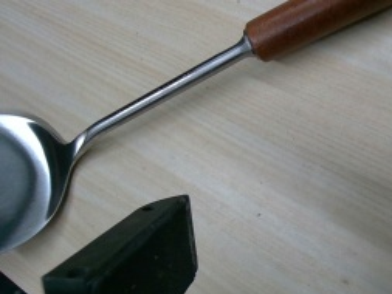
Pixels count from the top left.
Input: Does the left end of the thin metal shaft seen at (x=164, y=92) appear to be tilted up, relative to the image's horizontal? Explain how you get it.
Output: Ends: left (x=65, y=146); right (x=251, y=45)
Result: no
